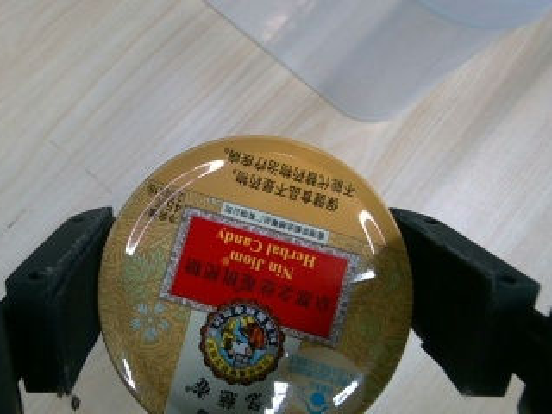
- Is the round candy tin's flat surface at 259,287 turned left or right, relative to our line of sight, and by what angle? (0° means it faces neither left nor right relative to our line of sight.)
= 6° right.
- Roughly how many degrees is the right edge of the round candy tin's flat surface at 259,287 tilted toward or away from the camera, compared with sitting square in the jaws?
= 0°.
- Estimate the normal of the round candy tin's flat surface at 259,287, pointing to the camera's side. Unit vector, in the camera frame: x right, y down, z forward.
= x=0.15, y=-0.10, z=-0.98
